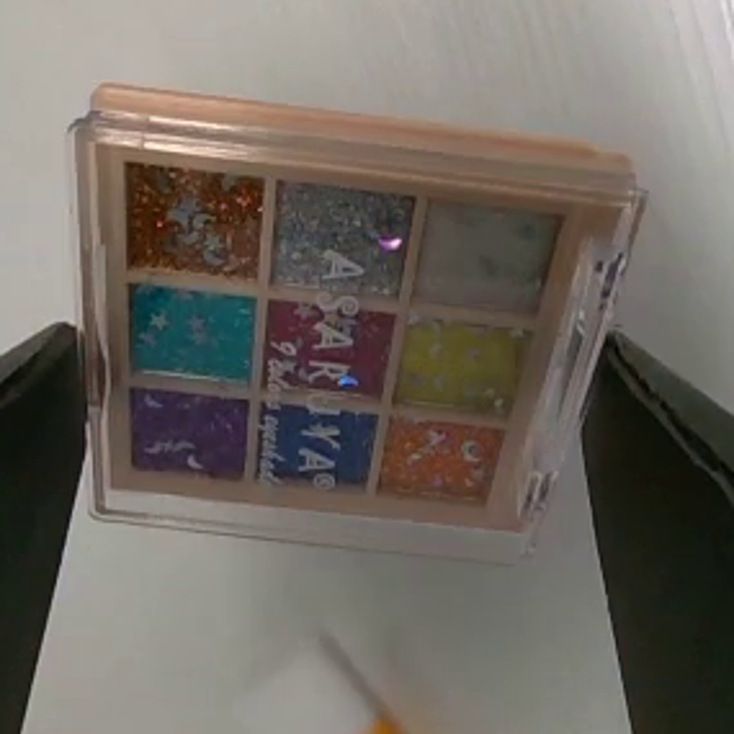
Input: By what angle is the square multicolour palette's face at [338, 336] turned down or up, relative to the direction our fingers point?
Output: 18 deg up.
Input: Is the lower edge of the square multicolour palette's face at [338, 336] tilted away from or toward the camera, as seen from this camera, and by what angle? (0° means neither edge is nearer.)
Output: 38 deg away.
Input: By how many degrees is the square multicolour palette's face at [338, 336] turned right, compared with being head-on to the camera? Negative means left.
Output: -7
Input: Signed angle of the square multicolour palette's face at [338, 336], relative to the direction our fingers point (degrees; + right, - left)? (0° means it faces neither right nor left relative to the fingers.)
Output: -3
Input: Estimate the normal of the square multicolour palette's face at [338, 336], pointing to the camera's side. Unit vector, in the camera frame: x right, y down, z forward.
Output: x=-0.07, y=0.64, z=-0.76
